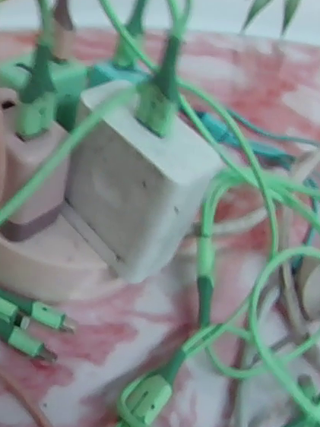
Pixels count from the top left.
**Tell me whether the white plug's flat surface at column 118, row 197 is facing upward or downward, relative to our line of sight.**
Down

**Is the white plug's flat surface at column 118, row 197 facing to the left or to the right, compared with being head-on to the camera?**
Left

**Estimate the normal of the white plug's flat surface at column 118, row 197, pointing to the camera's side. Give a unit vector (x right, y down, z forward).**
x=-0.59, y=0.36, z=-0.72

